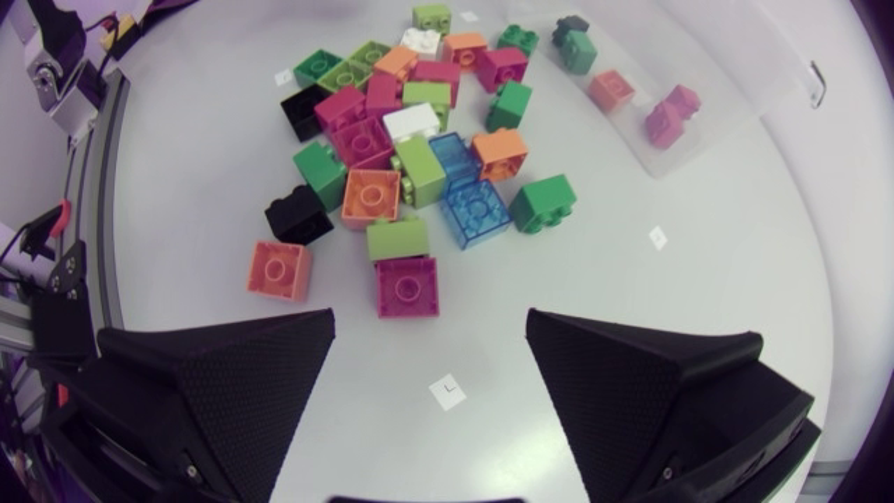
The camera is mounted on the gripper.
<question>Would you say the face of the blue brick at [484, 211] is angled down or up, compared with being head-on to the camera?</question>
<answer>up</answer>
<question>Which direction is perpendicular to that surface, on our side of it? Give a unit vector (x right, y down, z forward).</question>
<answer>[0.07, -0.26, -0.96]</answer>
